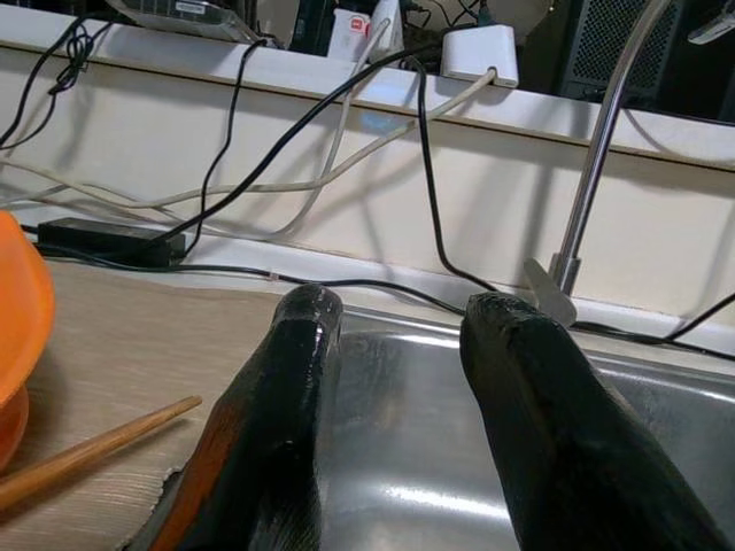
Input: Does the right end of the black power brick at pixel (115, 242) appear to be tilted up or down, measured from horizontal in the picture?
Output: down
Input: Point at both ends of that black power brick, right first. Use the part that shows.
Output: (182, 258) and (38, 225)
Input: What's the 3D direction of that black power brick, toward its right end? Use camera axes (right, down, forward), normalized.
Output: x=0.97, y=0.22, z=0.05
